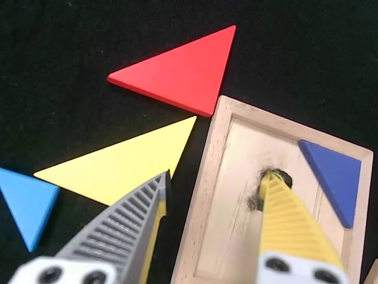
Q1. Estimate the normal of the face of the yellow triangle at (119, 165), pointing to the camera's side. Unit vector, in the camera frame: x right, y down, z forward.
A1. x=0.25, y=-0.11, z=-0.96

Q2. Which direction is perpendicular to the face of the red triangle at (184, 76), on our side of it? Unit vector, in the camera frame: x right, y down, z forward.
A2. x=0.24, y=-0.14, z=-0.96

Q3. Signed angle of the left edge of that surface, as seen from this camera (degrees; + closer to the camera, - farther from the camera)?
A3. 14

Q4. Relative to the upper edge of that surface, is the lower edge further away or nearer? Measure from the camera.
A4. Nearer

